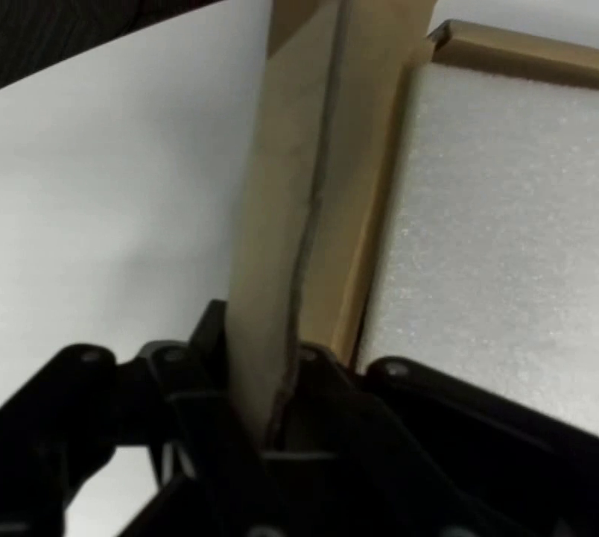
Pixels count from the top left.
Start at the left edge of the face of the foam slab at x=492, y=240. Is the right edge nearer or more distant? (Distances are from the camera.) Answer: more distant
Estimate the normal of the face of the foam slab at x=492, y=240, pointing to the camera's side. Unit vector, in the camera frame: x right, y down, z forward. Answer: [0.23, 0.02, -0.97]
